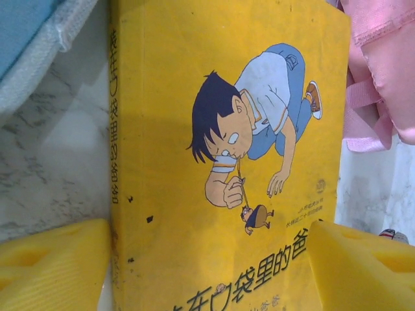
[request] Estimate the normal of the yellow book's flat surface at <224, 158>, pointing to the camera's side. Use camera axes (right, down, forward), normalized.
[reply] x=0.60, y=0.13, z=-0.79
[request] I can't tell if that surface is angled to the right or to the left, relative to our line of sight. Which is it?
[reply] right
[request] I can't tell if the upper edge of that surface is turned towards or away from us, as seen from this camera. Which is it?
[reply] towards
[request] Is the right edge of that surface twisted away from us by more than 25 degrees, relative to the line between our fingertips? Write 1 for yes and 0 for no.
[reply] 1
